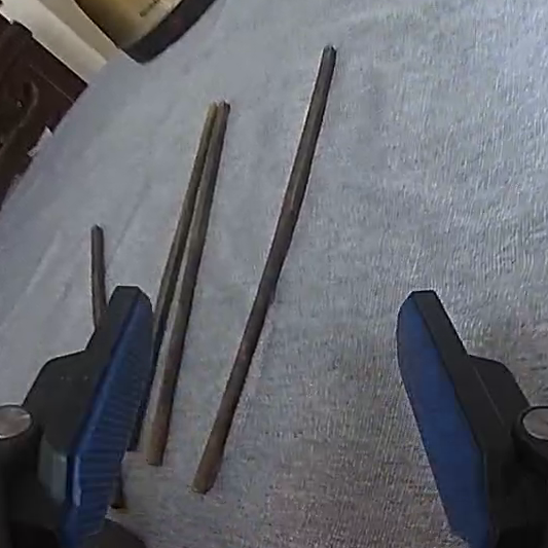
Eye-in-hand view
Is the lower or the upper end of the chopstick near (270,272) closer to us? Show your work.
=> Ends: upper (336,48); lower (201,494)
Axis, lower to upper (right, down, forward): x=0.25, y=-0.86, z=0.45
Result: The lower end
